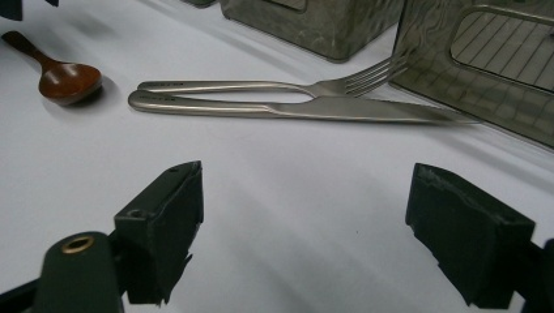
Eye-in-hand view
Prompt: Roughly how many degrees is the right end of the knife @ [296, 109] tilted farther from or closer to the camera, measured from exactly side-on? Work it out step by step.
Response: Ends: right [477, 115]; left [129, 105]
Axis, left to right (right, down, forward): [0.98, 0.05, -0.17]
Result: 8° closer to the camera

